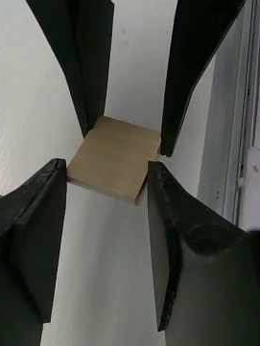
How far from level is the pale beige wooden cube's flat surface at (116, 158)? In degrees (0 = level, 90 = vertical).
21°
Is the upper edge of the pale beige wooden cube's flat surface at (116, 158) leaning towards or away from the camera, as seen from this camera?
away
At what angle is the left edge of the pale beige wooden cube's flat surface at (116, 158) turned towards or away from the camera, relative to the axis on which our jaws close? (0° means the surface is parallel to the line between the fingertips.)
1° away
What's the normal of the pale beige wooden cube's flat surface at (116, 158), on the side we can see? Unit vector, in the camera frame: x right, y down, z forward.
x=-0.01, y=-0.50, z=-0.87
